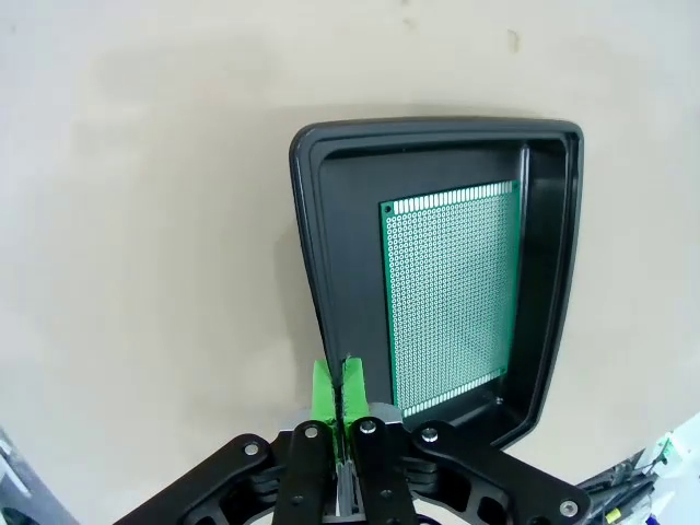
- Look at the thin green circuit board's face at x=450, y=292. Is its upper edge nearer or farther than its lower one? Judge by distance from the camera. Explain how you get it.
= Normal (right, down, forward): [0.35, 0.32, -0.88]
Result: Nearer
